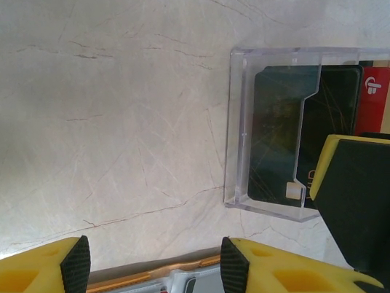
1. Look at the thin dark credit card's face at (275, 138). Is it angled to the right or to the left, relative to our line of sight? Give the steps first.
Normal (right, down, forward): (-0.61, 0.07, -0.79)
Result: to the left
